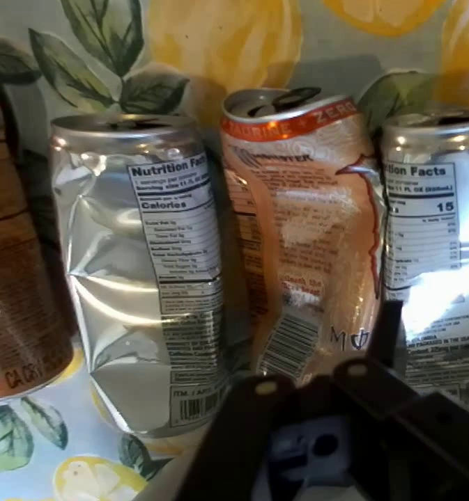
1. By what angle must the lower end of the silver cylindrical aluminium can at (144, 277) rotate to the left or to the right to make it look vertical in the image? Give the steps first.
Ends: lower (160, 438); upper (127, 114)
Result: Turn it left by 6 degrees.
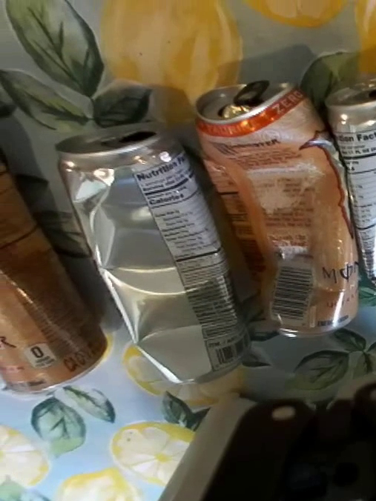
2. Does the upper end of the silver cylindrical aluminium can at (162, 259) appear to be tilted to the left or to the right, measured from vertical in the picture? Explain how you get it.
Ends: upper (108, 128); lower (211, 378)
Result: Left.
